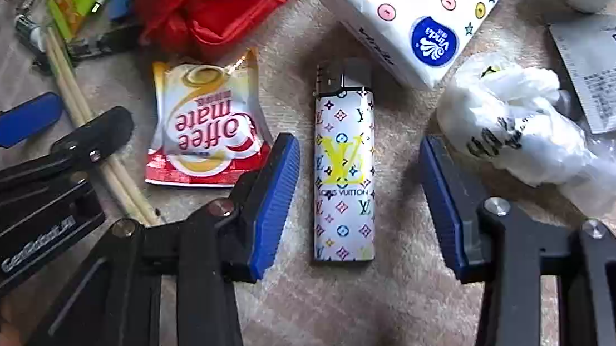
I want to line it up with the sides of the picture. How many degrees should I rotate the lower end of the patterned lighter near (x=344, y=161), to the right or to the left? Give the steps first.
Ends: lower (x=345, y=263); upper (x=343, y=57)
Result: turn it 1 degree left
